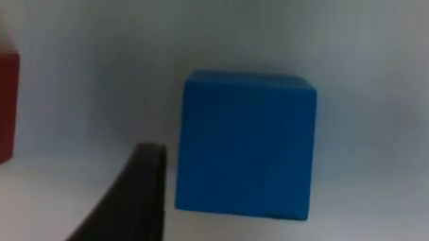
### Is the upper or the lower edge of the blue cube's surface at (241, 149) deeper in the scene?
lower

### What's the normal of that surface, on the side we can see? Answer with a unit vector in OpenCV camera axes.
(-0.04, 0.12, -0.99)

